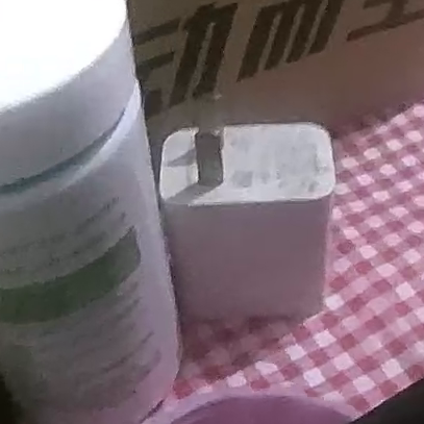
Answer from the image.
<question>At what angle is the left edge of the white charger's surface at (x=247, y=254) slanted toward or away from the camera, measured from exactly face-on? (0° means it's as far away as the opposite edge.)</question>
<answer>Toward by 5°.</answer>
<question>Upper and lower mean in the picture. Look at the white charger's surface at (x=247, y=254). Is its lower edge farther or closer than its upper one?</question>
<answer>Farther.</answer>
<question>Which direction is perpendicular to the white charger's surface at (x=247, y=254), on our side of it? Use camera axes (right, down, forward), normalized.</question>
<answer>x=0.02, y=0.71, z=-0.70</answer>
